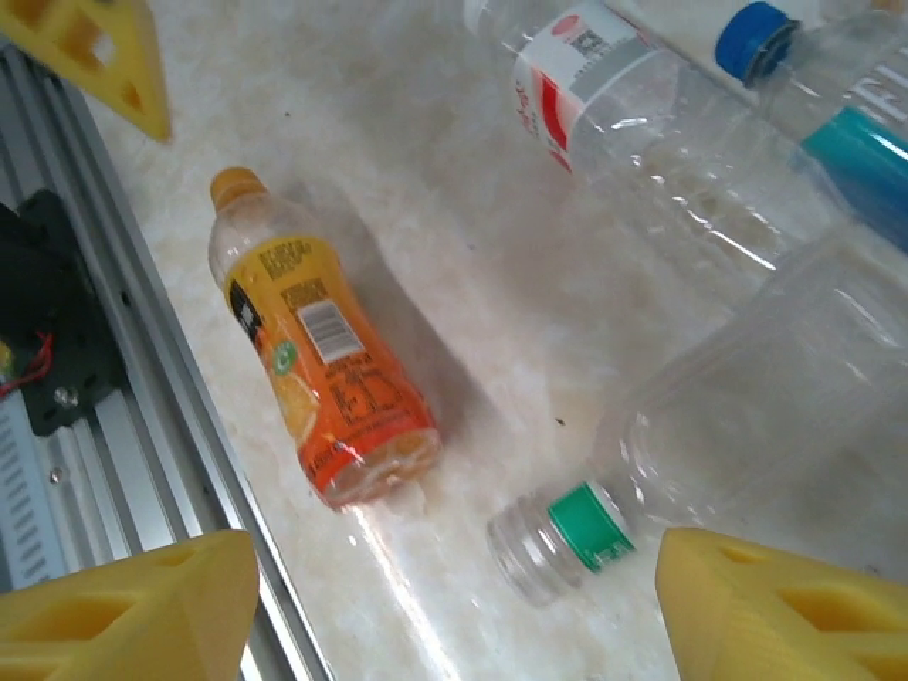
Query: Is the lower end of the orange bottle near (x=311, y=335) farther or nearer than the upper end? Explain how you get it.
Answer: Ends: lower (x=386, y=492); upper (x=232, y=167)
Axis, upper to lower (right, down, forward): (0.47, 0.76, -0.45)
Result: Nearer
